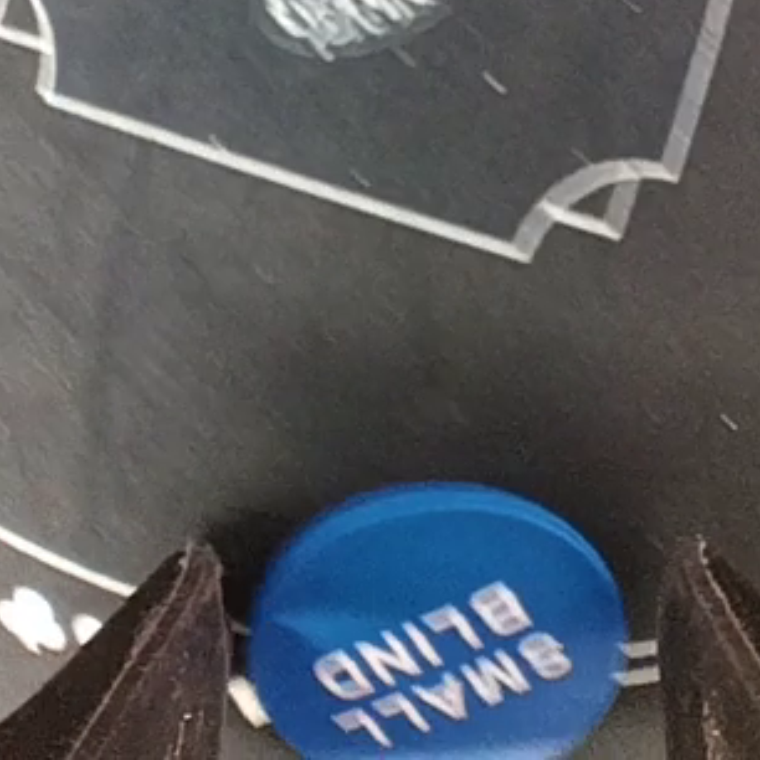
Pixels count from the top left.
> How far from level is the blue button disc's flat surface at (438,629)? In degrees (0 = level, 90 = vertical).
5 degrees
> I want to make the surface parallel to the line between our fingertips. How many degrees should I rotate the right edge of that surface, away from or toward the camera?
turn it toward the camera by 4 degrees
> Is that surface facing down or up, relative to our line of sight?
down
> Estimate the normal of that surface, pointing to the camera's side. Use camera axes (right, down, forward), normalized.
[-0.01, 0.21, -0.98]
